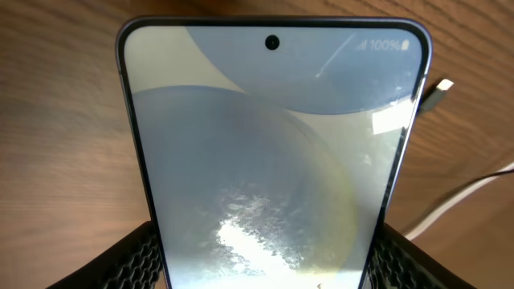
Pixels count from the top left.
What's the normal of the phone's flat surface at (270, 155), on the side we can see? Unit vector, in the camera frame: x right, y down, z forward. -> [-0.02, 0.43, -0.90]
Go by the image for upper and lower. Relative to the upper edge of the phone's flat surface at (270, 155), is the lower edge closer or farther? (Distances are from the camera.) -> Farther
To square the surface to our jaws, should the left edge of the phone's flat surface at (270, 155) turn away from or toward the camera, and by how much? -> Turn it 1° toward the camera
